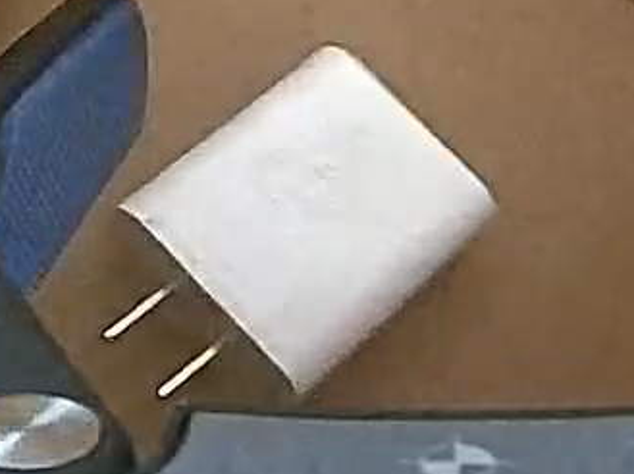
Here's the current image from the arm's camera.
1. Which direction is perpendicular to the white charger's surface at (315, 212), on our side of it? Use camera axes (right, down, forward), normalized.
(0.18, -0.28, -0.94)
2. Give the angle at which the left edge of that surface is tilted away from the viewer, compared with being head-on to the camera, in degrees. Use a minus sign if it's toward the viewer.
-11
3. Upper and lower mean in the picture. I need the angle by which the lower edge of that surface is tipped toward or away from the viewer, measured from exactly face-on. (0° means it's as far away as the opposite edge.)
17° toward the viewer.
